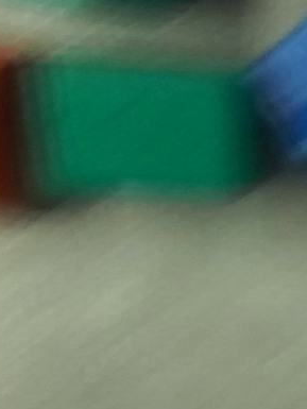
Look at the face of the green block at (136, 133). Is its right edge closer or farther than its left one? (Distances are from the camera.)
closer
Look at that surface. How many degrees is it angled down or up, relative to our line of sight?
4 degrees down
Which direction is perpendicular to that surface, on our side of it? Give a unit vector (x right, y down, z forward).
(-0.26, 0.11, -0.96)
